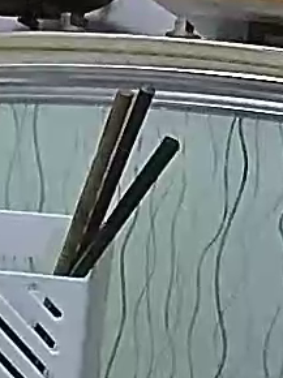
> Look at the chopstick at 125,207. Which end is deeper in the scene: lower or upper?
The lower end.
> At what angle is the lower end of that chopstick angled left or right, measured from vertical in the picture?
36 degrees left.
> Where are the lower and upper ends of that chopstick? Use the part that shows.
76,276 and 176,138
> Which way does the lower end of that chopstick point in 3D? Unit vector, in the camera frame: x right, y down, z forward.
(-0.50, 0.71, 0.50)
